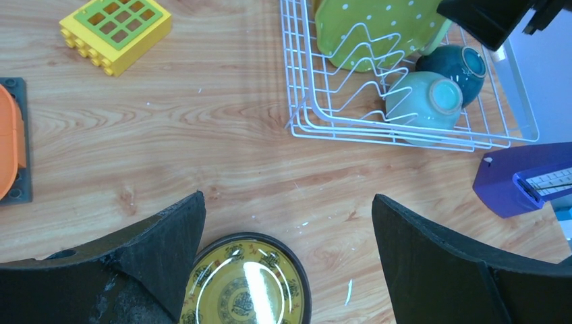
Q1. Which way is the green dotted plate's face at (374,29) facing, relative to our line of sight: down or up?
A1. Down.

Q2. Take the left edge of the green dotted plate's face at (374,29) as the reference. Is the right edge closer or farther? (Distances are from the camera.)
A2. Farther.

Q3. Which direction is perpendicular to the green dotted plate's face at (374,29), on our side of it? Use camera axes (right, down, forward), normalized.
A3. x=0.22, y=0.75, z=-0.63

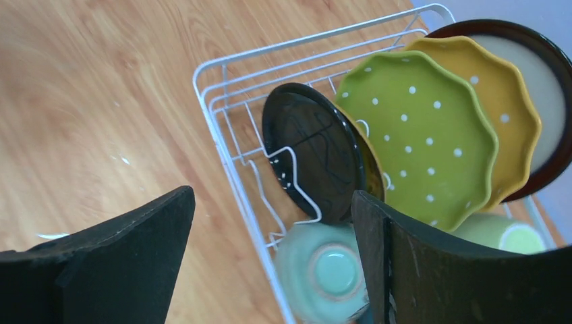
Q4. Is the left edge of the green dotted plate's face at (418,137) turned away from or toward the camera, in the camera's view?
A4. Away.

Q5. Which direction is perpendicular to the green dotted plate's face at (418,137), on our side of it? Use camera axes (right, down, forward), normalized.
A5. x=-0.82, y=0.28, z=-0.51

